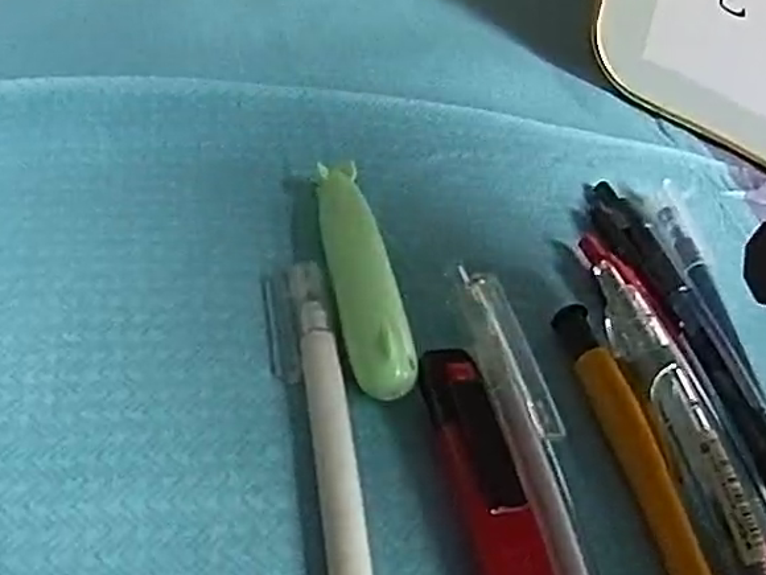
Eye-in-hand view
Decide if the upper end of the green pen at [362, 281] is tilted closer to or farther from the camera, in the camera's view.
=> Farther.
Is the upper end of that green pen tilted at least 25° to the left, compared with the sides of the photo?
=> No.
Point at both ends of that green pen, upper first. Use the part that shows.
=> [329, 163] and [392, 401]
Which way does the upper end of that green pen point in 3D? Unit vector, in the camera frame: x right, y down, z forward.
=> [-0.19, -0.71, 0.68]
